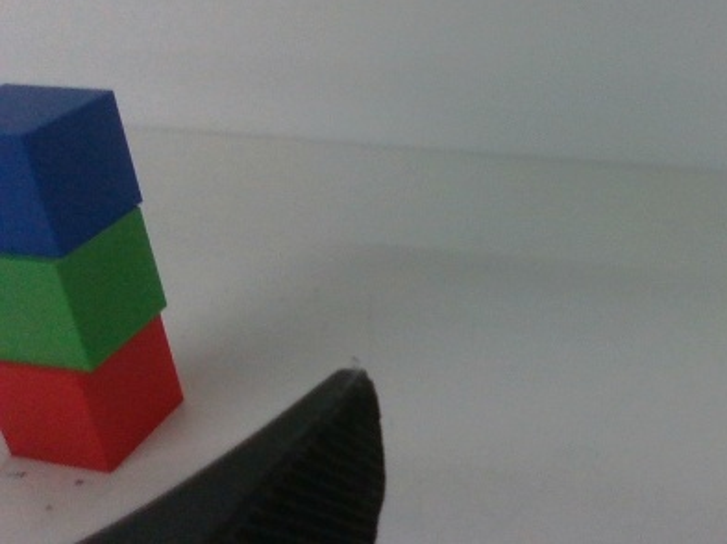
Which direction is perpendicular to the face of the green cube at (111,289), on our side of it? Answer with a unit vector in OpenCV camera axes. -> [0.87, 0.15, -0.48]
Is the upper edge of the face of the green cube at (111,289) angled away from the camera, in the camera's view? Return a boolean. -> False
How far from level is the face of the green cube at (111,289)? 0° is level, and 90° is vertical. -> 87°.
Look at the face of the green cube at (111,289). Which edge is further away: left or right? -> The right edge.
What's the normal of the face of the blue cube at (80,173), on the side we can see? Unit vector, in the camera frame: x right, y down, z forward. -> [0.86, 0.16, -0.47]
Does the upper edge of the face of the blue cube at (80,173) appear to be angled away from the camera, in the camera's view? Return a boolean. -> False
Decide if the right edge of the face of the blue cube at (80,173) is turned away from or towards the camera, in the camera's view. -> Away from the camera.
